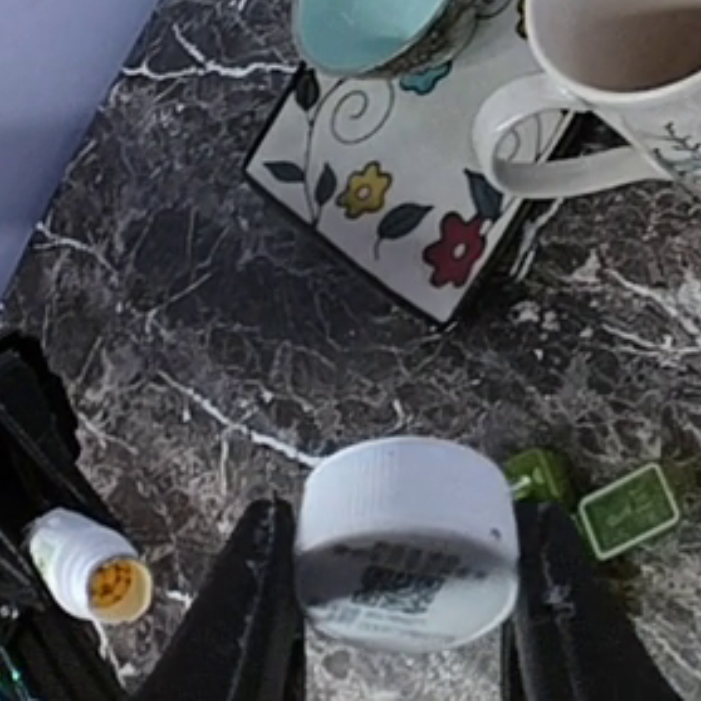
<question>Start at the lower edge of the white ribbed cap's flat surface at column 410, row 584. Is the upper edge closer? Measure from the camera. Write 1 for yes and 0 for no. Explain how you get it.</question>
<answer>Normal (right, down, forward): [-0.03, 0.59, -0.80]
Result: 1</answer>
